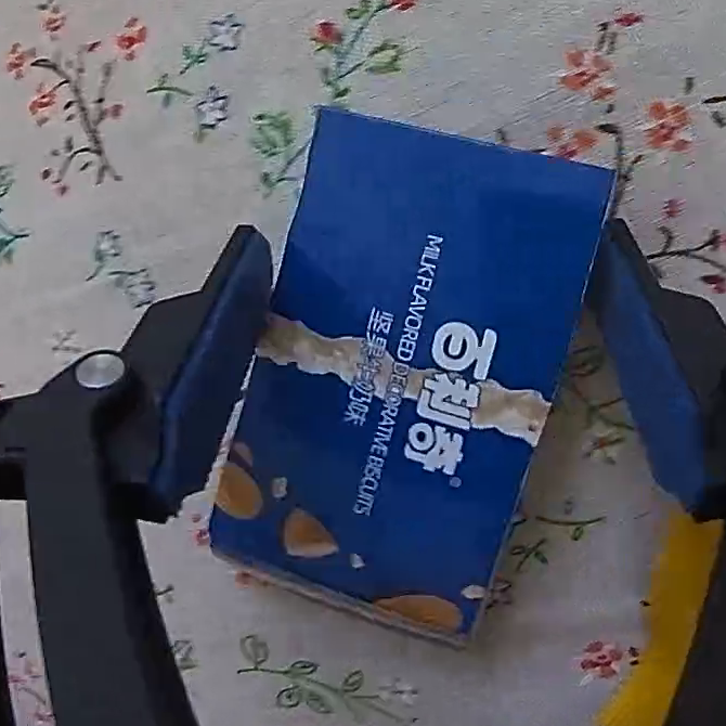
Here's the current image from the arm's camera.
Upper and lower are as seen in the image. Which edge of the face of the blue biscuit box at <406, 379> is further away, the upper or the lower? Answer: Lower.
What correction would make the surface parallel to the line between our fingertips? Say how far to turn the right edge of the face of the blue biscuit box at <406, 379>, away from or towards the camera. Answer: Turn it away from the camera by 12 degrees.
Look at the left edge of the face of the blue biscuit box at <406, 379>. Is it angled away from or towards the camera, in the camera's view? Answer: Away.
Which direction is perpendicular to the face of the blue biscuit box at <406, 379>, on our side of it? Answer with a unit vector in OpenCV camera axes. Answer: x=-0.30, y=0.12, z=-0.95
